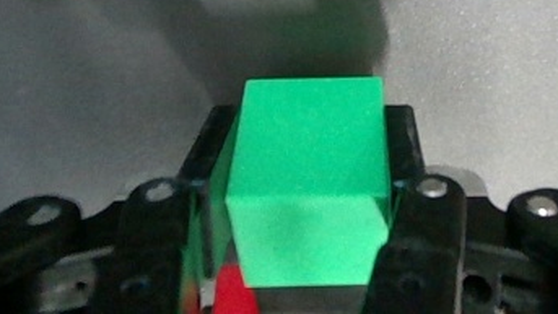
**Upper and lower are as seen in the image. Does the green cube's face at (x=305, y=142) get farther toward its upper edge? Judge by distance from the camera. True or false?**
True.

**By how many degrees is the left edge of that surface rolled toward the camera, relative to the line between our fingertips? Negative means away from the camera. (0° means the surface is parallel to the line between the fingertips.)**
3

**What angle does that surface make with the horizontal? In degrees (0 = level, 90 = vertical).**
89 degrees.

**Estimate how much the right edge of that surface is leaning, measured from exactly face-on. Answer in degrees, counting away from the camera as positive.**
-1

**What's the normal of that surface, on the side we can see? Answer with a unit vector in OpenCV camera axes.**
(-0.05, -0.59, -0.81)

